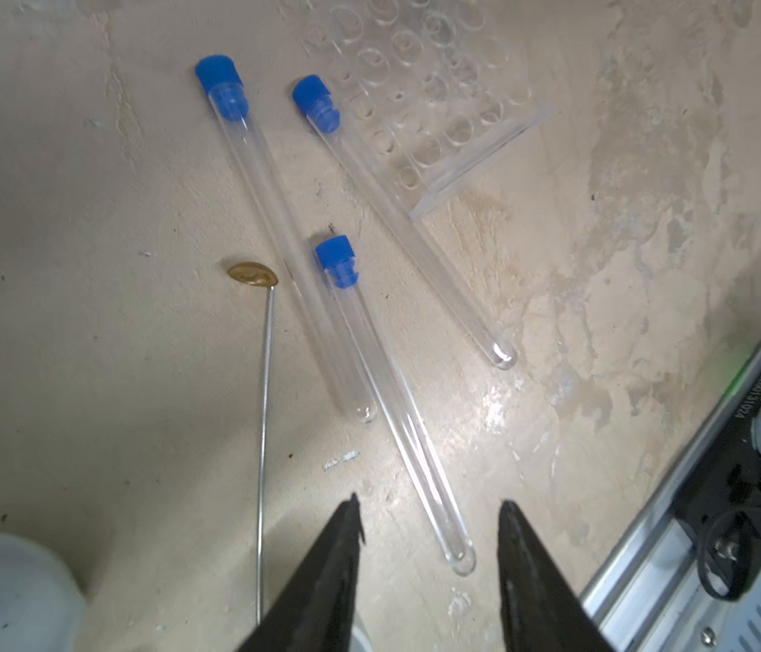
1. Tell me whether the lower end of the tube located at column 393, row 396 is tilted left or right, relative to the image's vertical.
right
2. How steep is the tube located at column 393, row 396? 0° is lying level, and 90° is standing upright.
1°
